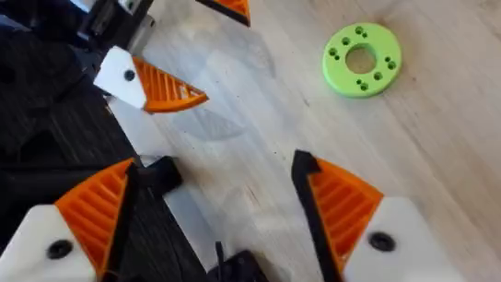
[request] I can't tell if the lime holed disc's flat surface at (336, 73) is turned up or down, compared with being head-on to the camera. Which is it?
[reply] Up.
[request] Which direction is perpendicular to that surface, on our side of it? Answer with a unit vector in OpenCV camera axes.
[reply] [-0.14, -0.08, -0.99]
